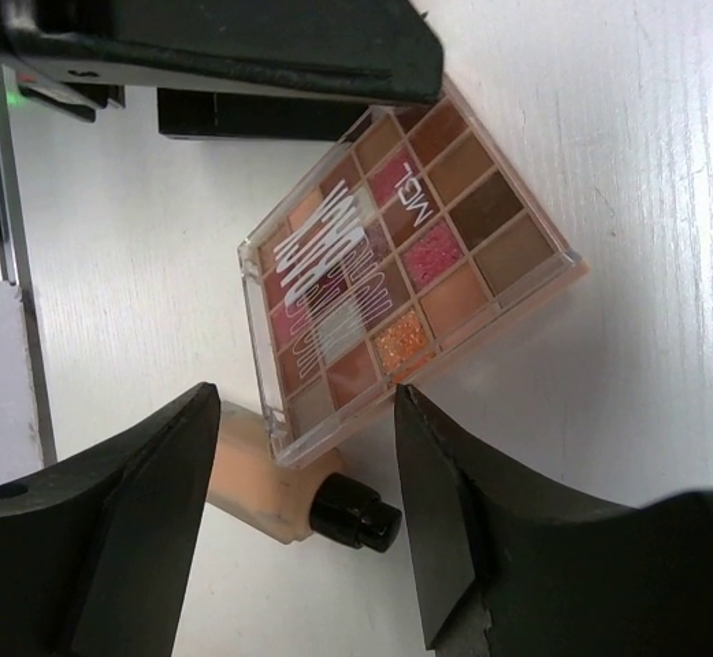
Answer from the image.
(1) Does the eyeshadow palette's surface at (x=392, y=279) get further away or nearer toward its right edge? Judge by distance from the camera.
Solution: nearer
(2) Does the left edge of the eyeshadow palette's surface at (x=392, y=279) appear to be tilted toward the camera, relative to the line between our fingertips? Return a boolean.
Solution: false
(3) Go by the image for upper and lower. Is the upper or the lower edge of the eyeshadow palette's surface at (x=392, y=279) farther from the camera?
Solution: upper
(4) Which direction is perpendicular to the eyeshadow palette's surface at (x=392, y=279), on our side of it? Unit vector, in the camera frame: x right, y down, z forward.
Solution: (-0.62, -0.27, -0.74)
